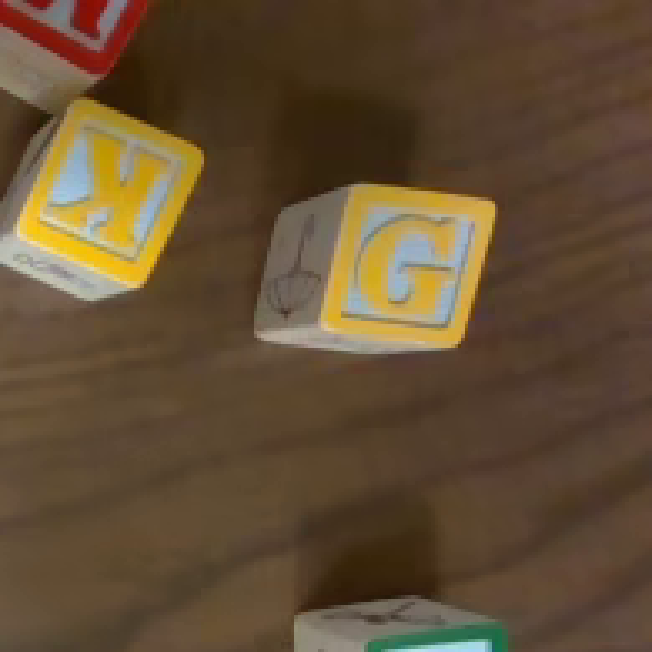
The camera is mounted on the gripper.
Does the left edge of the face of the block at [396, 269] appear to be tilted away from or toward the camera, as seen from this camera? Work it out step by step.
Normal (right, down, forward): [0.46, -0.02, -0.89]
Result: toward

